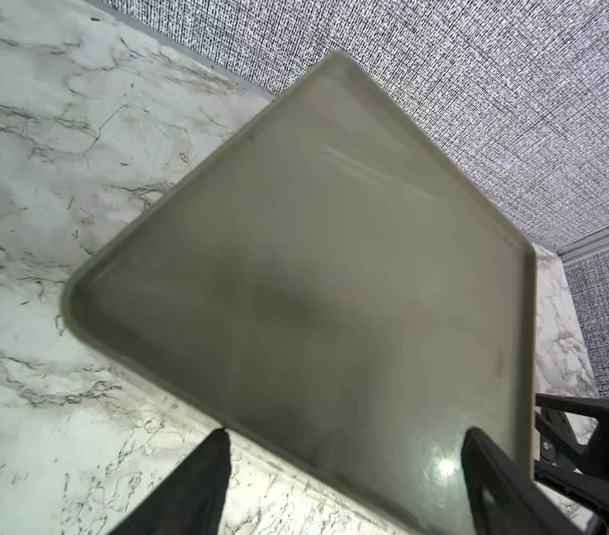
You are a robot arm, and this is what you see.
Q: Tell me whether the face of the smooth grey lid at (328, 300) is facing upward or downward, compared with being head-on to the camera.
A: Up
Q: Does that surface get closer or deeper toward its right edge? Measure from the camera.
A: Deeper
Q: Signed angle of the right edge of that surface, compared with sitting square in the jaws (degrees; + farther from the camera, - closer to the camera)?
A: 27
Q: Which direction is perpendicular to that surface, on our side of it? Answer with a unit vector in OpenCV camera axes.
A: [0.36, -0.29, -0.89]
